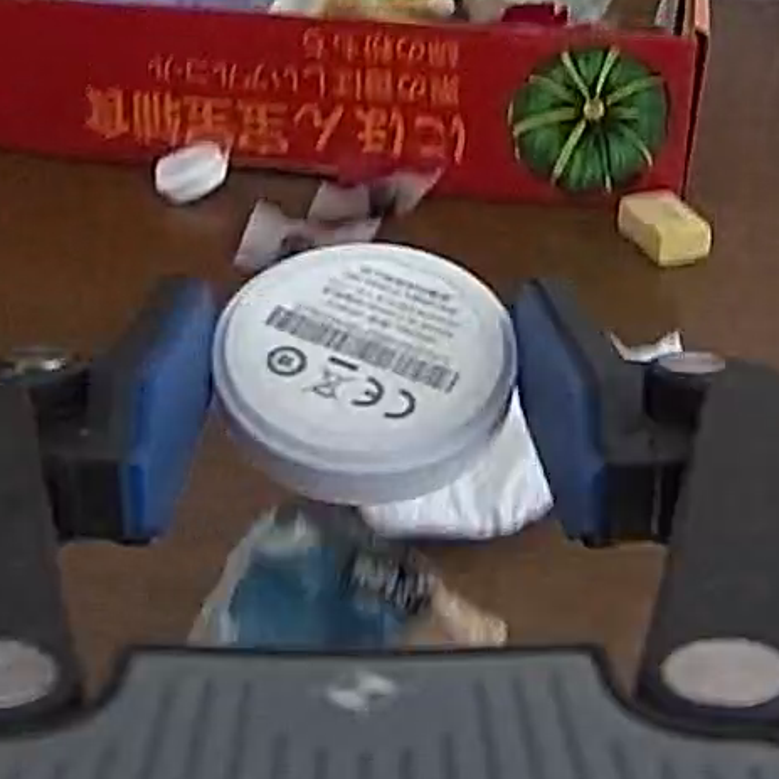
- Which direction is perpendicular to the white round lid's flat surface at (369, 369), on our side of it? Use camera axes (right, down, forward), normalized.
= [-0.02, -0.47, -0.88]
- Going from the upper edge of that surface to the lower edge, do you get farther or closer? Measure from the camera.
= Closer.
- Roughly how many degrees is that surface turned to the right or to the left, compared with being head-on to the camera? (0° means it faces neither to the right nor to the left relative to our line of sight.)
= To the left by 2 degrees.
